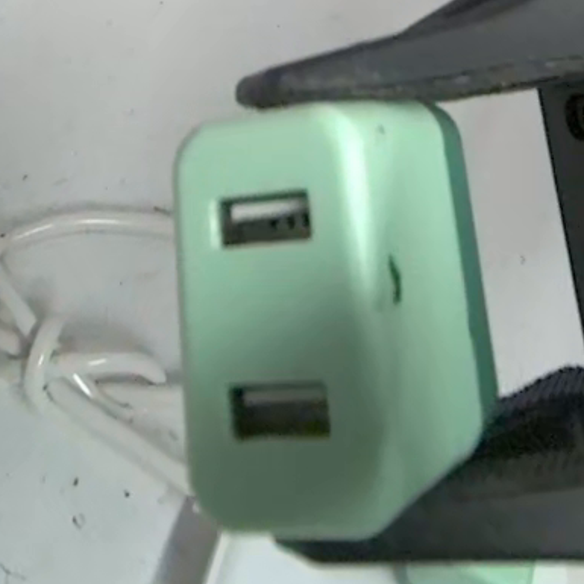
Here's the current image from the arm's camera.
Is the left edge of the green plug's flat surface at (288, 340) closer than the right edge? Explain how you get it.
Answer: Normal (right, down, forward): (-0.29, 0.23, -0.93)
Result: No.
